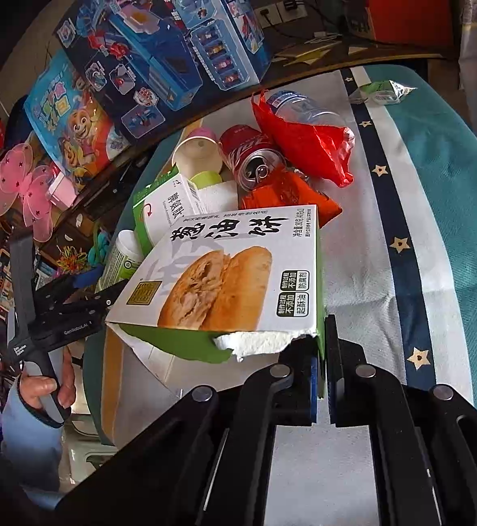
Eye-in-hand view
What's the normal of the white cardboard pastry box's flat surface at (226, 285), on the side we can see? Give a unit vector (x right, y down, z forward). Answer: [-0.27, -0.74, -0.61]
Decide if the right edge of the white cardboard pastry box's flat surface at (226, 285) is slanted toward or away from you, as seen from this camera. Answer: toward me
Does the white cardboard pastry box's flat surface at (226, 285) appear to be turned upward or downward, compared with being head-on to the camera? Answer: upward
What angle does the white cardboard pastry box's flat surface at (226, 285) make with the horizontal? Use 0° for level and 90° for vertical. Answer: 23°
